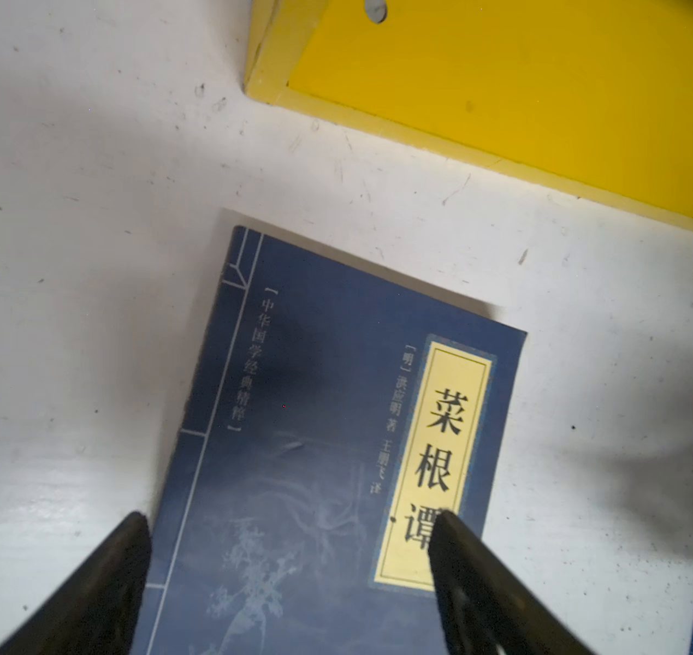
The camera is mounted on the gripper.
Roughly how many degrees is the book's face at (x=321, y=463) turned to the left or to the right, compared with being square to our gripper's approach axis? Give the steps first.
Normal (right, down, forward): (0.40, 0.06, -0.91)
Fingers: (-0.15, -0.47, 0.87)
Result: To the right by 15 degrees

